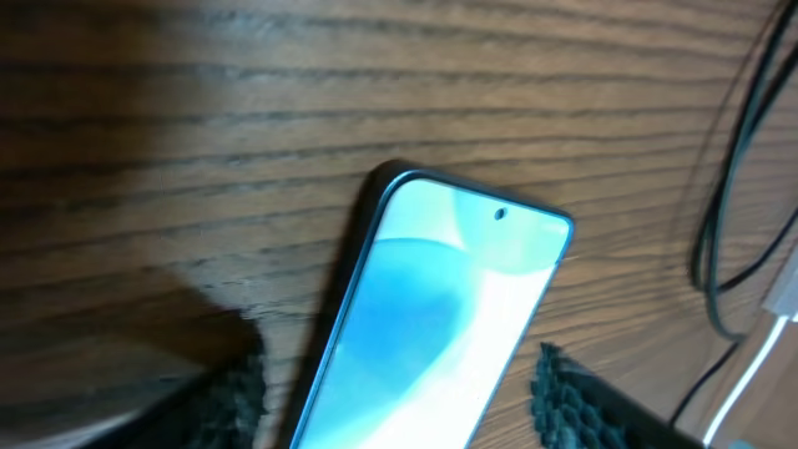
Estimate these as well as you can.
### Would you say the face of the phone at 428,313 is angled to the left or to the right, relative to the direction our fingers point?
to the right

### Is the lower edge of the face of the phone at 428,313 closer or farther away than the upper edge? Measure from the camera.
farther away

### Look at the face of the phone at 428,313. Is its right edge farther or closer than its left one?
farther

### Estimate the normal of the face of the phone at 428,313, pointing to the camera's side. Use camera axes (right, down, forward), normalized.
[0.48, 0.38, -0.79]

